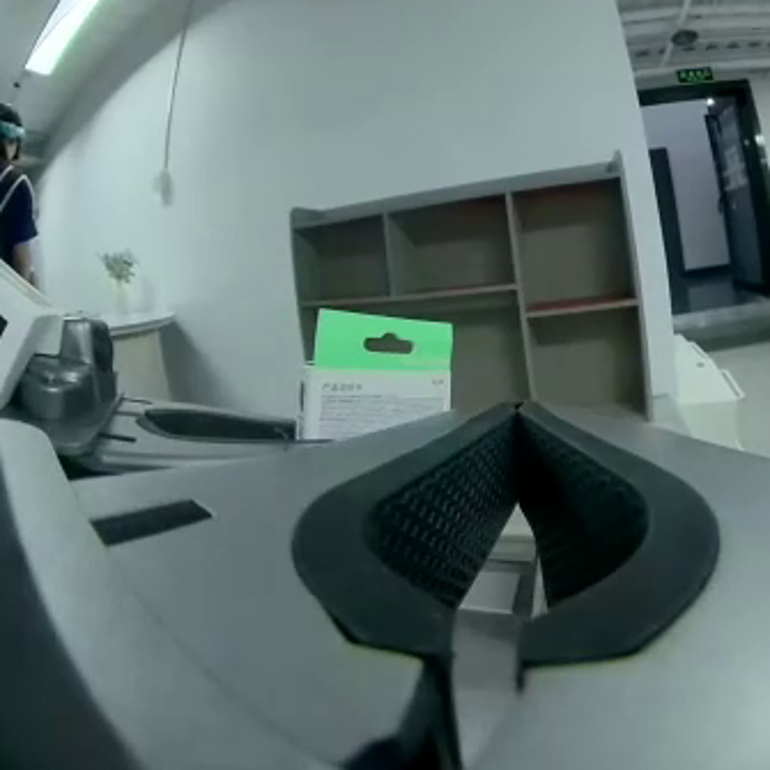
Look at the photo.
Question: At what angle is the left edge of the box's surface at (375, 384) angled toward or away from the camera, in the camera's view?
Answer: 13 degrees toward the camera

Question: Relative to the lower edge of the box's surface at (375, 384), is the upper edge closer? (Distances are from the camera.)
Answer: yes

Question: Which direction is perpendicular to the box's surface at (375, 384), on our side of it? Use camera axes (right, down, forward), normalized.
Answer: x=0.24, y=0.21, z=-0.95

